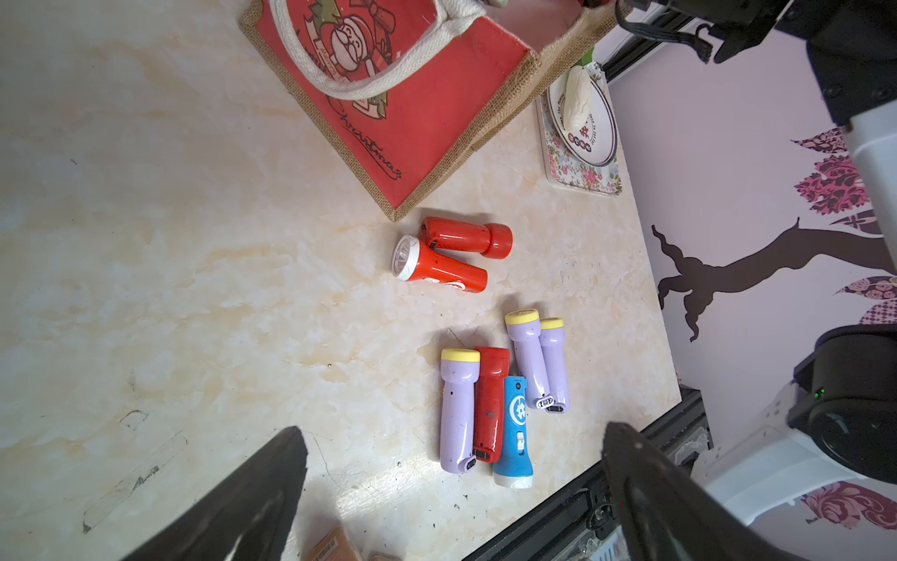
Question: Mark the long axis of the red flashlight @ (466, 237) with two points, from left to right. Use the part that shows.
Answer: (420, 229) and (512, 245)

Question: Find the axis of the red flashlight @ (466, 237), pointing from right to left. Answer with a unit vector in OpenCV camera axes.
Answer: x=-0.89, y=-0.08, z=-0.46

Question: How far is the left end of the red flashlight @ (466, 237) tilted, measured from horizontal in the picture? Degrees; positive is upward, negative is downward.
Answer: 10

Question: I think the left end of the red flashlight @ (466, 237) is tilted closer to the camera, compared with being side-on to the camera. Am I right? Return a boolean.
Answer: True

